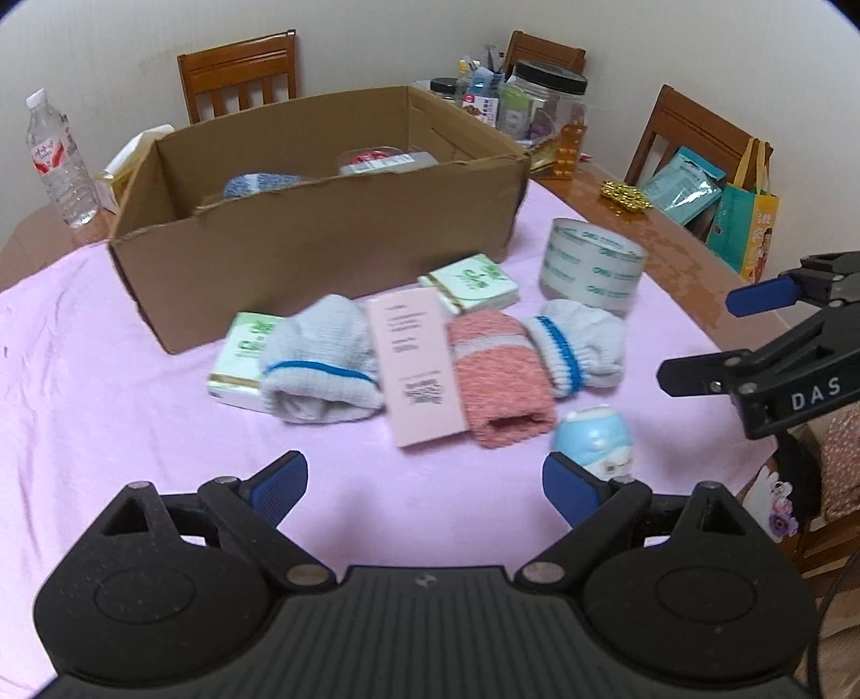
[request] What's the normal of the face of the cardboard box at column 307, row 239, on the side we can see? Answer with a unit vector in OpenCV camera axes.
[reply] [0.41, 0.75, -0.52]
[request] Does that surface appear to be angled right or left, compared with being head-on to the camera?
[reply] Right
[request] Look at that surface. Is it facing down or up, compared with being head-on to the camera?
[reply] Down
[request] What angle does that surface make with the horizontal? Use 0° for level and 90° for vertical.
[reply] 87 degrees
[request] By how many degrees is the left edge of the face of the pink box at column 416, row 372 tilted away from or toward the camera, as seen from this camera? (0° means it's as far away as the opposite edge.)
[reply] Toward by 6 degrees
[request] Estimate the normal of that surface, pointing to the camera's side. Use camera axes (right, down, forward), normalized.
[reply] [0.14, -0.04, -0.99]
